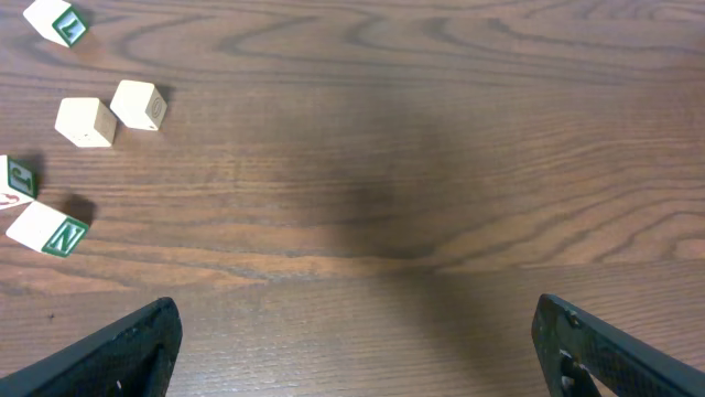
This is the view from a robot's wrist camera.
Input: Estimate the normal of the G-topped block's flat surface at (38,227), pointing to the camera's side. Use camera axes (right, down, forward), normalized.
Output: [0.06, -0.34, -0.94]
